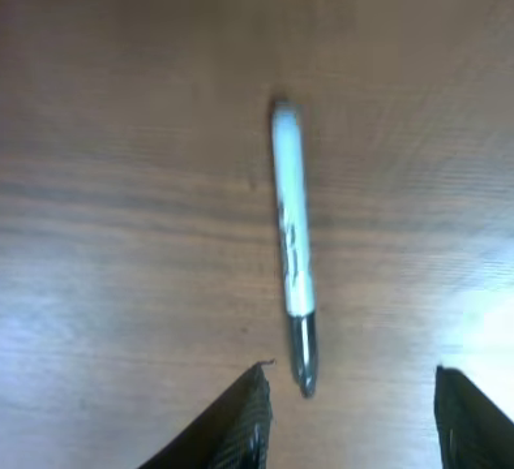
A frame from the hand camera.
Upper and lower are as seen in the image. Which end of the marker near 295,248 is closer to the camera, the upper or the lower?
upper

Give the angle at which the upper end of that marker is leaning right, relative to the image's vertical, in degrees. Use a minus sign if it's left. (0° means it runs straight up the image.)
-5

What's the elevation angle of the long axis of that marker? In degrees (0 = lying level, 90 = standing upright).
0°

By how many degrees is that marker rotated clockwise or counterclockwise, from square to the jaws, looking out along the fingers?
1° counterclockwise

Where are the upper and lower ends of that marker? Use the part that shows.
284,102 and 308,397

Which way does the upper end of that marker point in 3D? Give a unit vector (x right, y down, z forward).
[-0.11, -0.92, -0.37]

